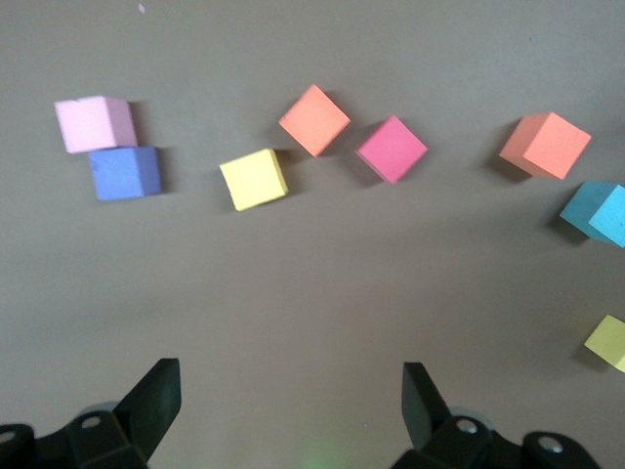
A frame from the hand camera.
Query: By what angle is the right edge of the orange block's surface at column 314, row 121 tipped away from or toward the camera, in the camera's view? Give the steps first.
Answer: Normal (right, down, forward): x=-0.02, y=0.22, z=-0.98
Result: toward the camera by 1 degree
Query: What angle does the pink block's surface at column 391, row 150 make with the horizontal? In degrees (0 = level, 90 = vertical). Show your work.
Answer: Normal (right, down, forward): x=-0.02, y=0.21, z=-0.98
Up: x=-0.02, y=0.21, z=-0.98
Result: 0 degrees
